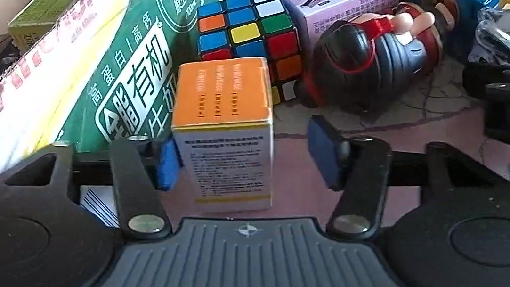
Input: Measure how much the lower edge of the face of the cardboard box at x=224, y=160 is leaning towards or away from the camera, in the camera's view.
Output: Away by 54°
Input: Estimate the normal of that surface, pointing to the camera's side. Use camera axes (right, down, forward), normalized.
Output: x=0.04, y=0.77, z=-0.63
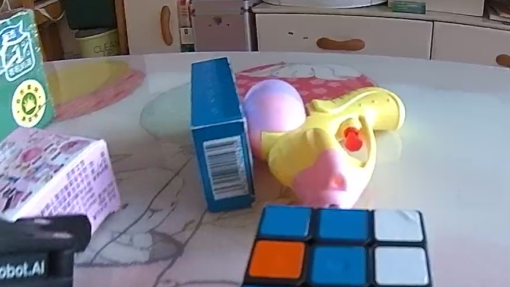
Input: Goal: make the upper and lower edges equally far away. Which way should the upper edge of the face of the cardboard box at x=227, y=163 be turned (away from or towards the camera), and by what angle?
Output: Turn it away from the camera by 29°
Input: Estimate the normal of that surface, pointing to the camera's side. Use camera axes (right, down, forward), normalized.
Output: x=0.09, y=0.45, z=-0.89
